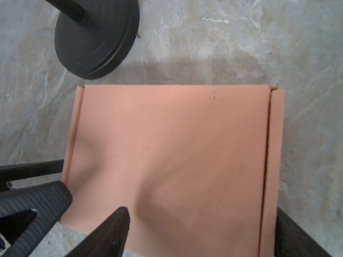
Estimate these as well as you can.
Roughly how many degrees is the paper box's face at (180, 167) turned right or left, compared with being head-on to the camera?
23° left
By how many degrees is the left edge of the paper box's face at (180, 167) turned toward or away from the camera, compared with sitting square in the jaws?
19° away from the camera
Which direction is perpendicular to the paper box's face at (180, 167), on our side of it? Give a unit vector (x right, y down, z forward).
x=-0.44, y=-0.12, z=-0.89
